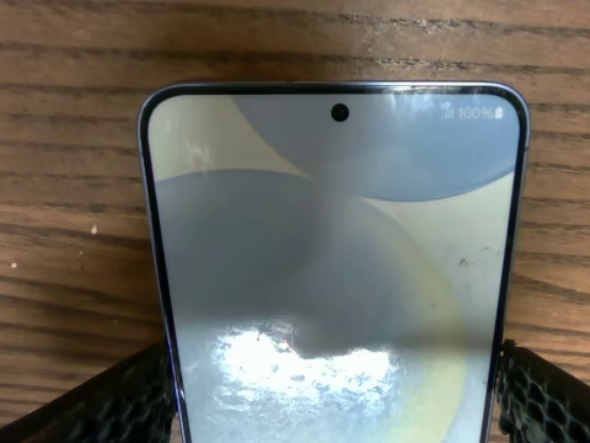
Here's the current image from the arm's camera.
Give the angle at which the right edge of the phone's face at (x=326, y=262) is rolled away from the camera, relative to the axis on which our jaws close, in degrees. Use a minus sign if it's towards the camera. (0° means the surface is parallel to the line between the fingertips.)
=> 4
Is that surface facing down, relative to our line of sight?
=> Yep
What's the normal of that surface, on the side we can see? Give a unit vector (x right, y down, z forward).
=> [-0.05, 0.28, -0.96]
